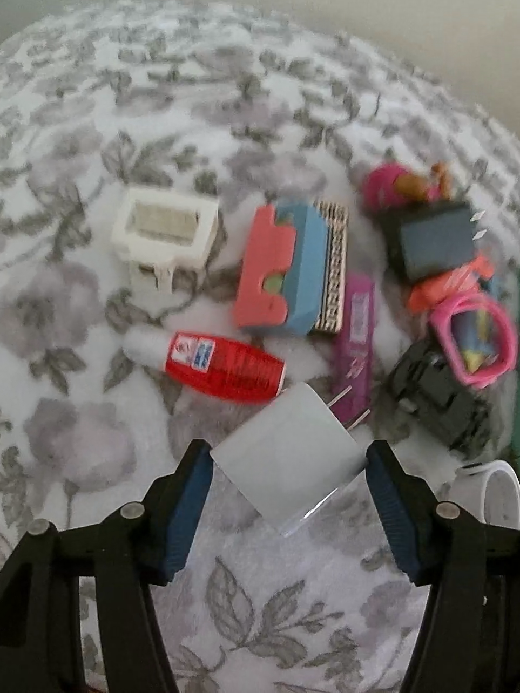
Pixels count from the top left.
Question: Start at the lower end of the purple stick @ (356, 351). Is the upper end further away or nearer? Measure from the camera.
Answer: further away

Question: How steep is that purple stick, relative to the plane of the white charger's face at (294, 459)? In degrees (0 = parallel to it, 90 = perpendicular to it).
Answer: 0°

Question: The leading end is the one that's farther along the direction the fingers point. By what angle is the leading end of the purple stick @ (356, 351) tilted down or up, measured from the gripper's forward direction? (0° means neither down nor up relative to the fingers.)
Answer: 64° up

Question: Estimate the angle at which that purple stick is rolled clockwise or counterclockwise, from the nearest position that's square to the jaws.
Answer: 9° clockwise

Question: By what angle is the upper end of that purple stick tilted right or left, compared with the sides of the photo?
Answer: 5° right

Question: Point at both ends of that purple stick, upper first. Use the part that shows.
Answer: (361, 273) and (347, 428)

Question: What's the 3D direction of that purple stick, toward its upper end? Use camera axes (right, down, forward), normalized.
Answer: (0.15, -0.96, 0.23)

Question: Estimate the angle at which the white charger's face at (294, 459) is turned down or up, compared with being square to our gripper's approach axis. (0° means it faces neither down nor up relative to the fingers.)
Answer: 26° up

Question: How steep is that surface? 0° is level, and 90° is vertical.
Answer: 6°

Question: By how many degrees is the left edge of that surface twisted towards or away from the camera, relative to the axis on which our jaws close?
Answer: 5° towards the camera

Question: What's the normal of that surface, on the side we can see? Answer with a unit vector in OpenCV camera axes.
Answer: (0.02, -0.23, -0.97)

